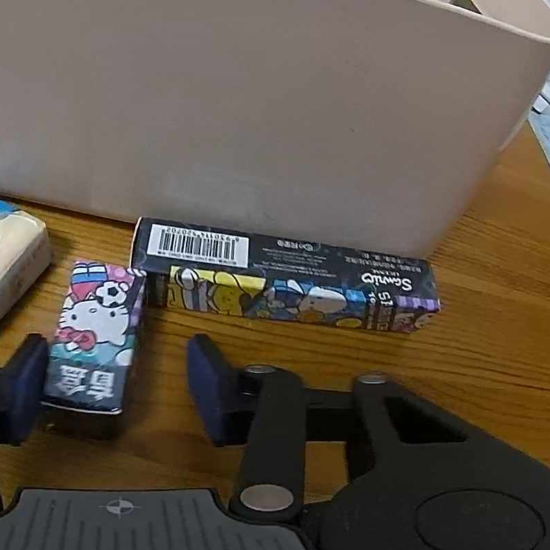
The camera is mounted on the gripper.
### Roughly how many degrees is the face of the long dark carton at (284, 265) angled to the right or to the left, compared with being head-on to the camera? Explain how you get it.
Normal (right, down, forward): [0.24, -0.54, -0.81]
Result: 18° right.

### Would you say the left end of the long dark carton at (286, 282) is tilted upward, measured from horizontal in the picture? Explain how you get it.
Ends: left (129, 255); right (441, 307)
Result: Yes.

